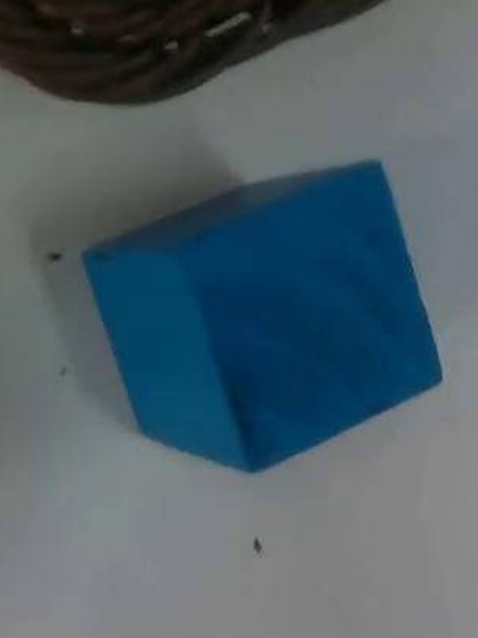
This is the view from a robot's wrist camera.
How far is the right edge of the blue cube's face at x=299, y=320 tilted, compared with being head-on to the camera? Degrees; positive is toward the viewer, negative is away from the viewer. -31
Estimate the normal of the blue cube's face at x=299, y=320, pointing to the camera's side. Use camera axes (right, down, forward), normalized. [0.46, 0.00, -0.89]
